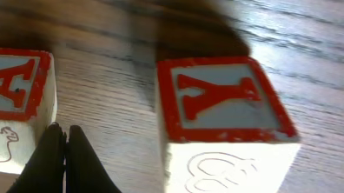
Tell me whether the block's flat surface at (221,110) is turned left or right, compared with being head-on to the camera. right
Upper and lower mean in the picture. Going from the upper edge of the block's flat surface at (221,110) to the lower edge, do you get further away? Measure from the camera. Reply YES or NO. NO
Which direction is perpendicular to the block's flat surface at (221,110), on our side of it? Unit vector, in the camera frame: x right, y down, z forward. x=0.16, y=-0.60, z=-0.79
